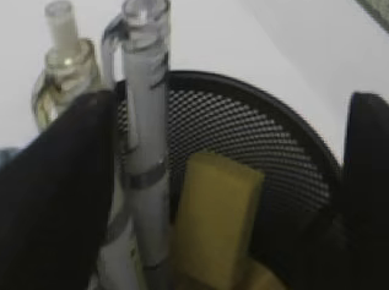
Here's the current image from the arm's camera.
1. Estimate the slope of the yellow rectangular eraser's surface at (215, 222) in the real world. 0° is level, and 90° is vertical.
57 degrees.
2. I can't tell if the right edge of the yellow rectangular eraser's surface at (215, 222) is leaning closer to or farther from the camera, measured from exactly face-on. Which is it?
Closer.
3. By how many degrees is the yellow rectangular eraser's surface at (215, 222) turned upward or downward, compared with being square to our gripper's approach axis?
Up by 6 degrees.
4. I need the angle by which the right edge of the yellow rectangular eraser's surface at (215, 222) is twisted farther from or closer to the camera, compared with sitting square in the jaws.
Closer by 20 degrees.
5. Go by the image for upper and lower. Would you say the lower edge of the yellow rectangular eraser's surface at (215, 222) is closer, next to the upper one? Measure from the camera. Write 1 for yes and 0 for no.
0
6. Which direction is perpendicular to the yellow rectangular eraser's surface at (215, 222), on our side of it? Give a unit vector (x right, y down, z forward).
[-0.38, 0.48, -0.79]
